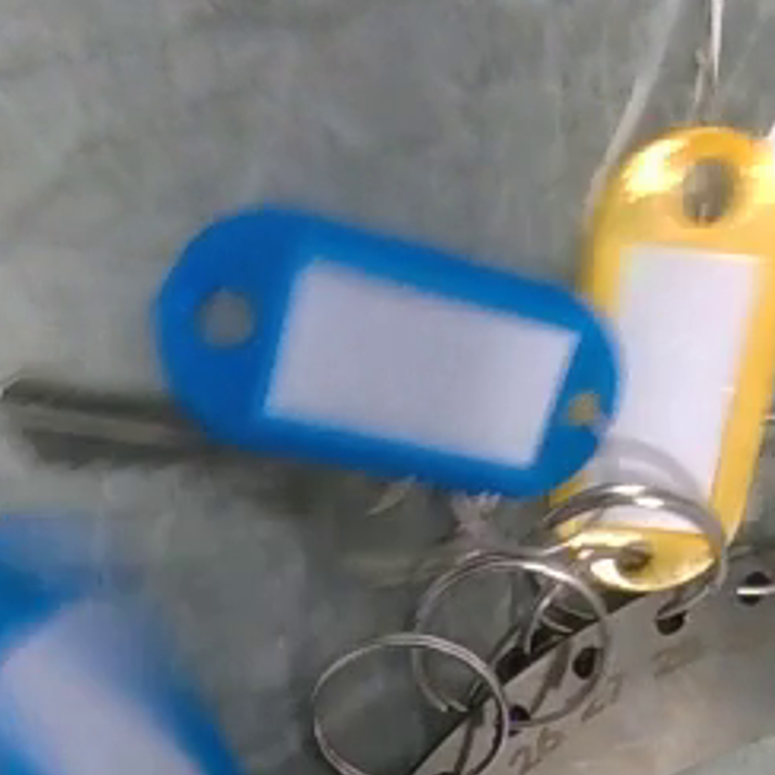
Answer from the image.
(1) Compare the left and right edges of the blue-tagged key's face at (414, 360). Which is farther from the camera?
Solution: right
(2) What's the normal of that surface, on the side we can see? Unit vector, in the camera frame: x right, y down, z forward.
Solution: [0.36, 0.17, -0.92]
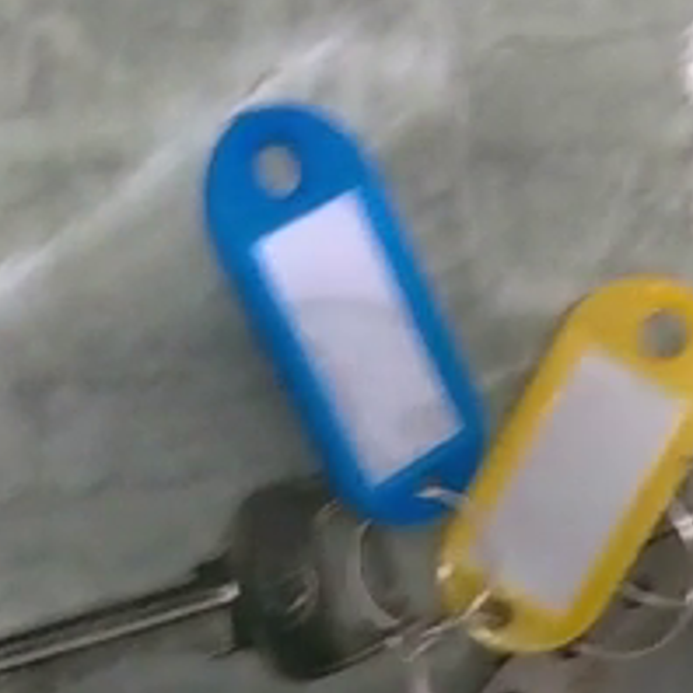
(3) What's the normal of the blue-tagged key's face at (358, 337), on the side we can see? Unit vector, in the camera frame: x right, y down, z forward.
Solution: [0.40, -0.07, -0.92]
